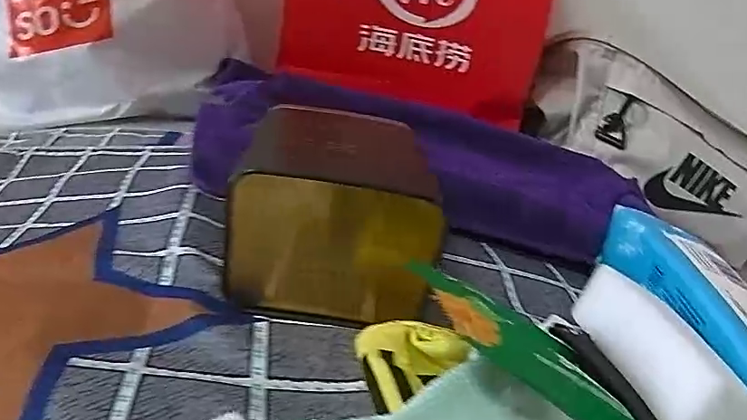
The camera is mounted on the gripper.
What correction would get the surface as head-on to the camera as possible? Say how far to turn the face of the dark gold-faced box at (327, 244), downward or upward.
Turn it up by 28 degrees.

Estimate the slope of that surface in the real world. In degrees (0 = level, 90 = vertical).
89 degrees.

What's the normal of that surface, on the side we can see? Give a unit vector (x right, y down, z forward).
(0.04, 0.40, -0.91)

